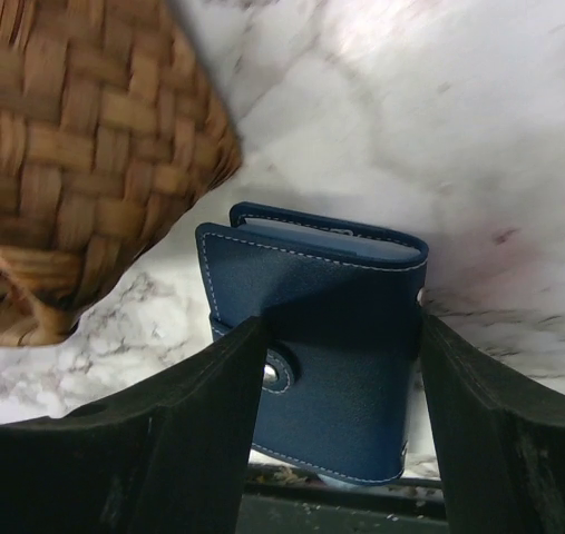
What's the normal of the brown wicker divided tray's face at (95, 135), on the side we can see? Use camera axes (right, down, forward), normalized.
[0.80, -0.05, -0.60]
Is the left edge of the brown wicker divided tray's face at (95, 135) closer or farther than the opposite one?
Closer
